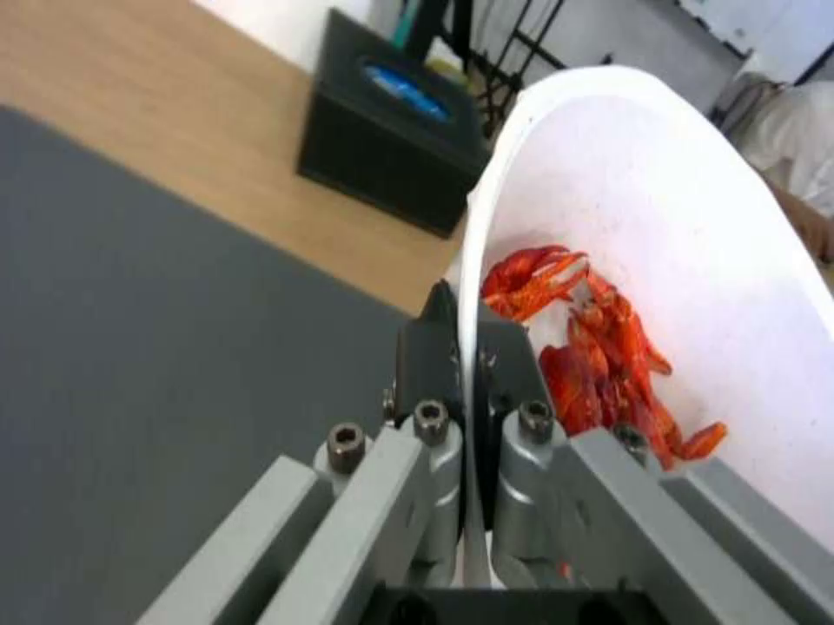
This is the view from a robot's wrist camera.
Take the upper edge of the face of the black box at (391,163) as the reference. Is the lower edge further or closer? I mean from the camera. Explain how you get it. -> Normal (right, down, forward): (0.06, 0.76, -0.65)
Result: further
